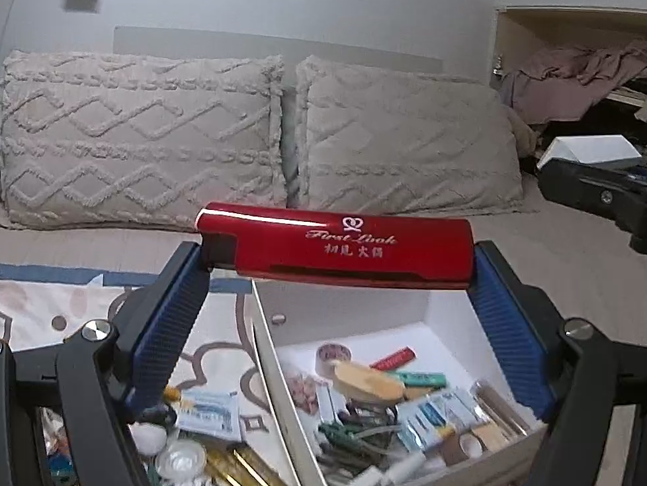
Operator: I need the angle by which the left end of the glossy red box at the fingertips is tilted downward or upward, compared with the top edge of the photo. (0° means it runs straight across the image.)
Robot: 7 deg up
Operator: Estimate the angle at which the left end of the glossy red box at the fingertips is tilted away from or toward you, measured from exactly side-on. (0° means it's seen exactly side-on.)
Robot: 2 deg away
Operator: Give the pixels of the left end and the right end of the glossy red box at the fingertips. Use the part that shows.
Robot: x=194, y=230 and x=475, y=263
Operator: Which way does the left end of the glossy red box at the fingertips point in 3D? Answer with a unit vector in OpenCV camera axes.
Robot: (-0.99, -0.12, 0.06)
